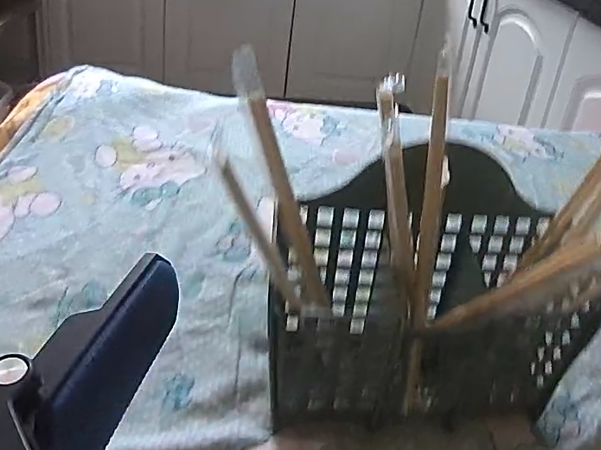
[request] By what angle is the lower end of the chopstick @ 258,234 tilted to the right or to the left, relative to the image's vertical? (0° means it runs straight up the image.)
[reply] right by 28 degrees
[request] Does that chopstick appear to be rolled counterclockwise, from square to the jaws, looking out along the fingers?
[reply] yes
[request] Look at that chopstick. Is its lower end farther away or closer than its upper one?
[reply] farther away
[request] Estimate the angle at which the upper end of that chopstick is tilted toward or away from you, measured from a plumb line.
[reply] away by 2 degrees
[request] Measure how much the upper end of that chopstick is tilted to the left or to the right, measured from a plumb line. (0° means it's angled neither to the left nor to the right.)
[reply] left by 25 degrees
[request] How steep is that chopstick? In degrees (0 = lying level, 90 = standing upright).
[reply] 65 degrees
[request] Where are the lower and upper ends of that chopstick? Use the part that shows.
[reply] 299,310 and 219,157
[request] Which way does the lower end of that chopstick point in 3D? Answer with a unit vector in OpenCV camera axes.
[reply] x=0.34, y=0.75, z=0.57
